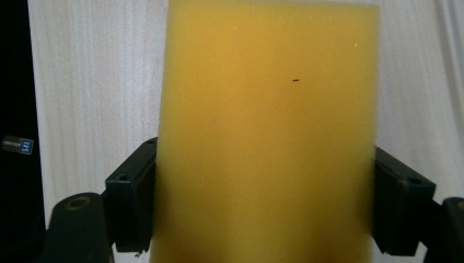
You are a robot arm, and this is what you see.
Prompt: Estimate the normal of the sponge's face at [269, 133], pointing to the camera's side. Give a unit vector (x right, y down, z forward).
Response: (0.00, -0.03, -1.00)

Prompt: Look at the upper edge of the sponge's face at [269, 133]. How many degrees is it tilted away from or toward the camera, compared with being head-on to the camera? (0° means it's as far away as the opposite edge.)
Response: Away from the camera by 1 degree

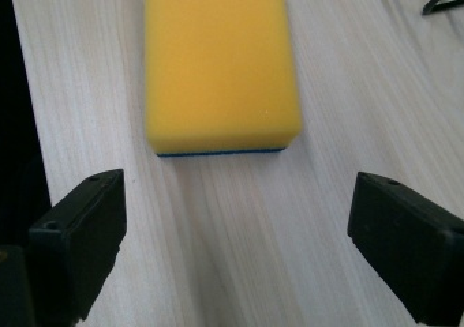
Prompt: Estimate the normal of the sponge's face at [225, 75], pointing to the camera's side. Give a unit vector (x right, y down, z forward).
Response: (0.10, -0.20, -0.97)

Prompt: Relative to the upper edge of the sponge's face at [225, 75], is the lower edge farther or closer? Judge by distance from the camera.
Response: Closer

